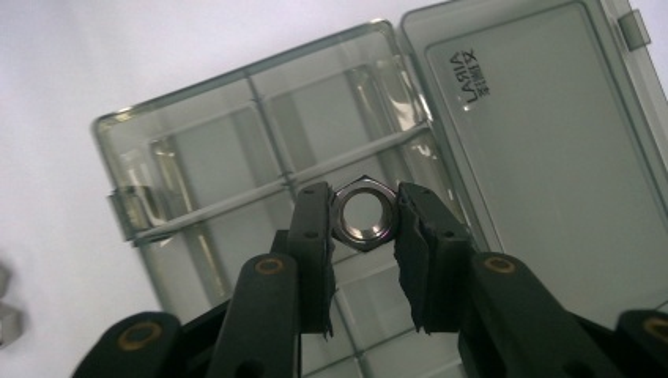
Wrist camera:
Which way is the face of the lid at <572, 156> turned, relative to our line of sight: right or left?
right
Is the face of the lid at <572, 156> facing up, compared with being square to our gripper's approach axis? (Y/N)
Y
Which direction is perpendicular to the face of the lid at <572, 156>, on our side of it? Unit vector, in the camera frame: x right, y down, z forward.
x=0.09, y=-0.01, z=-1.00
